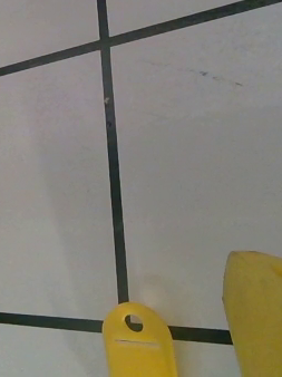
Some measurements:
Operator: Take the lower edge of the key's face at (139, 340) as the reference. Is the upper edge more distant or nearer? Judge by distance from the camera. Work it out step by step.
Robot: Normal (right, down, forward): [-0.23, 0.18, -0.96]
Result: nearer
